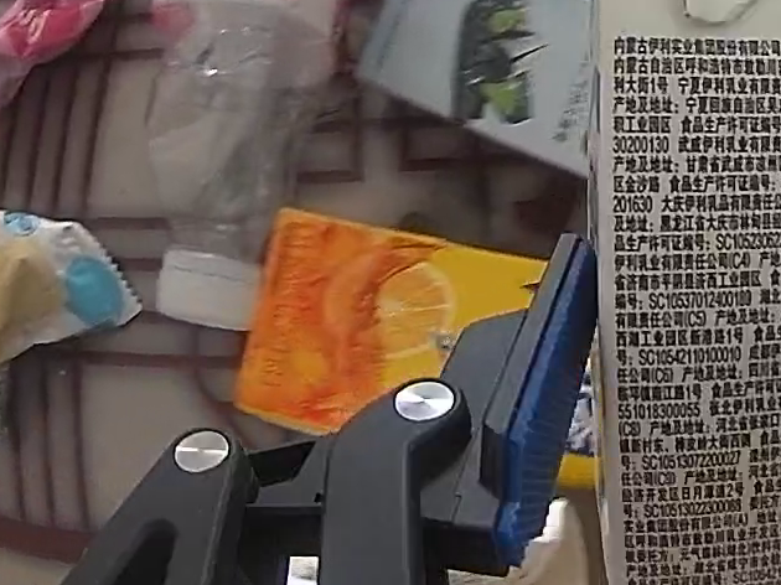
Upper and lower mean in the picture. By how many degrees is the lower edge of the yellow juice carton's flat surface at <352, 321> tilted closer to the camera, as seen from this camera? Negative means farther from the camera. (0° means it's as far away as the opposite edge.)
11
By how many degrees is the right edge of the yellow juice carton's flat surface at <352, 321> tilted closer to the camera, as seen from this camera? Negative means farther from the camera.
10
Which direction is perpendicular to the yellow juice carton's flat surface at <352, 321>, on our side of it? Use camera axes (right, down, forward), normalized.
(-0.12, -0.22, -0.97)
